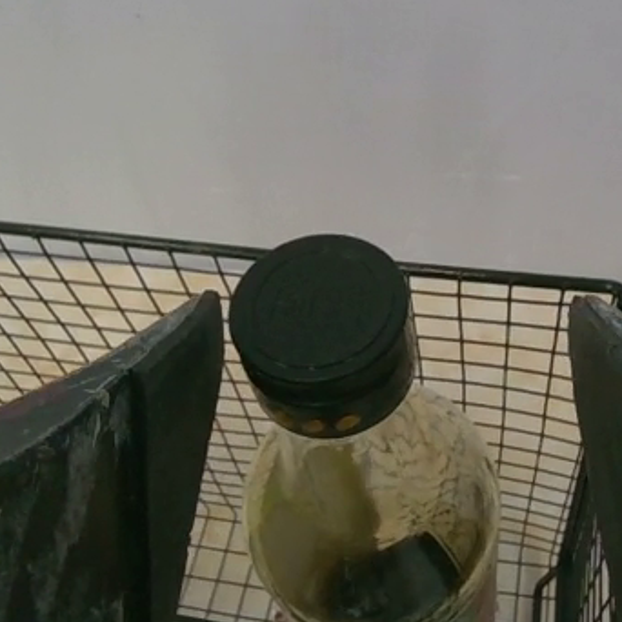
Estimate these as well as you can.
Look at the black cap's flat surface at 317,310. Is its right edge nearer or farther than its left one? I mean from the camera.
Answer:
nearer
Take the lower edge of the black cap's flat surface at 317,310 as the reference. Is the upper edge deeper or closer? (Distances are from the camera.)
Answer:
deeper
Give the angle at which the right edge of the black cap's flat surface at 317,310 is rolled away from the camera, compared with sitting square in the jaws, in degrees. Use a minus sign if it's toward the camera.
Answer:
-3
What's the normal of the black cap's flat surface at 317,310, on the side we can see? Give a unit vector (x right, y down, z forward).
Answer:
(-0.16, -0.49, -0.86)
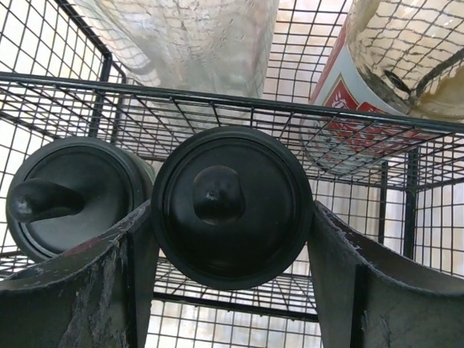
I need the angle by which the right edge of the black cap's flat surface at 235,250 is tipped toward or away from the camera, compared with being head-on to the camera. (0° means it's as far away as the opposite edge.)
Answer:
3 degrees toward the camera
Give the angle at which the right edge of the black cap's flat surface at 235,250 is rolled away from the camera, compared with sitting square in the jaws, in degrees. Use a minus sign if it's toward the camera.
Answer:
-2
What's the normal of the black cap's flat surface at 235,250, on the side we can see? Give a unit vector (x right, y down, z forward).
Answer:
(-0.06, -0.01, -1.00)
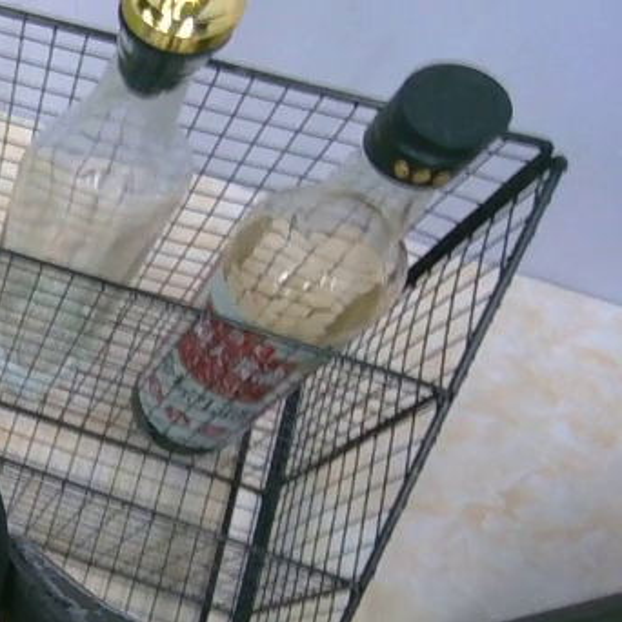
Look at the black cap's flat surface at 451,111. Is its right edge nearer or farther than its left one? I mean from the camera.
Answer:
farther
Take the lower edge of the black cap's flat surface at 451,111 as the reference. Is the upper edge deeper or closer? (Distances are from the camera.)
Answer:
deeper
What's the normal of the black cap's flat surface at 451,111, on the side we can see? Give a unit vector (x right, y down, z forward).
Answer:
(0.35, -0.35, -0.87)
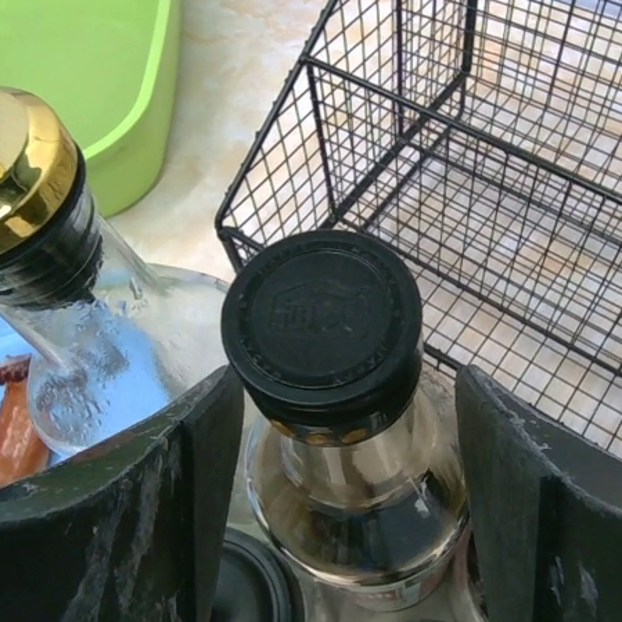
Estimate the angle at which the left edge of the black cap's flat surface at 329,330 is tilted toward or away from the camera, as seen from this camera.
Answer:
4 degrees away from the camera
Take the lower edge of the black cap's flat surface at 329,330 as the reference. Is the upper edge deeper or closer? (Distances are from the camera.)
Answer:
deeper
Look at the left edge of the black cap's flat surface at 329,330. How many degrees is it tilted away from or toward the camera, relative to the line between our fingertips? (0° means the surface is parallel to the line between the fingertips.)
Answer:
1 degree away from the camera
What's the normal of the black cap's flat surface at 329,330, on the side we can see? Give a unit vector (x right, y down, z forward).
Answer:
(-0.09, -0.44, -0.89)
